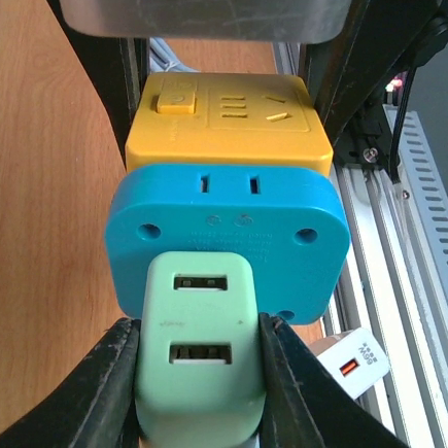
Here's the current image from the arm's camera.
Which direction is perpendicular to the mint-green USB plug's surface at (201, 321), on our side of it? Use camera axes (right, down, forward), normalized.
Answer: x=0.07, y=-0.70, z=-0.71
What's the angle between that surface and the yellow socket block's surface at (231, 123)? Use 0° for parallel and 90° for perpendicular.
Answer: 2 degrees.
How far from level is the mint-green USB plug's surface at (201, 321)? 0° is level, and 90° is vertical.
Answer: 24 degrees.
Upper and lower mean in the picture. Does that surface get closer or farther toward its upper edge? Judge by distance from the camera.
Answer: Farther.
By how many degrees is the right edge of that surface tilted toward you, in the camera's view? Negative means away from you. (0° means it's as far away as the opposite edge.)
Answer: -2
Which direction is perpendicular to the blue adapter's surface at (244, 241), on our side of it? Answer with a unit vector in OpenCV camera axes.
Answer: x=0.01, y=0.64, z=-0.76
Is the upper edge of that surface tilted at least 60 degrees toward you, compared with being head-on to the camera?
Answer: No.
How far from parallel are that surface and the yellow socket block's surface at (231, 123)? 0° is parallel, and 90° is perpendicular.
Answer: 83 degrees.
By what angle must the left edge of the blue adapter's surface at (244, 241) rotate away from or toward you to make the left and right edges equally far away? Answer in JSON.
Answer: {"turn": "away", "degrees": 4}
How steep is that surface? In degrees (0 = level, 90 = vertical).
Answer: 64 degrees.
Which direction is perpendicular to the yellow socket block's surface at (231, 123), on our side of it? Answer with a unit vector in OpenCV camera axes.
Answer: x=0.07, y=-0.68, z=-0.73
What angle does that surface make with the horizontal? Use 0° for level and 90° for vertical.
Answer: 23 degrees.
